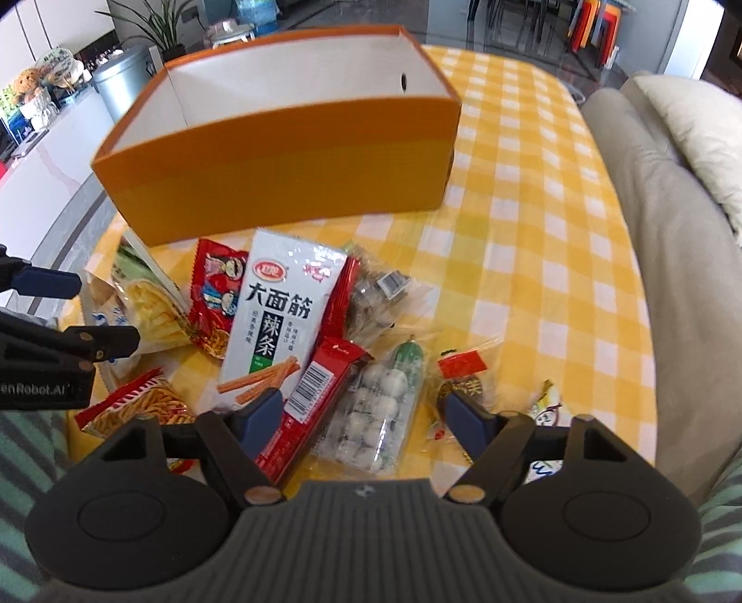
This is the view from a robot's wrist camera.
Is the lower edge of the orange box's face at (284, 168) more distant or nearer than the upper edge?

more distant

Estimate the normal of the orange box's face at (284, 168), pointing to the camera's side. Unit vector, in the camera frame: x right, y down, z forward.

x=0.13, y=0.86, z=-0.50

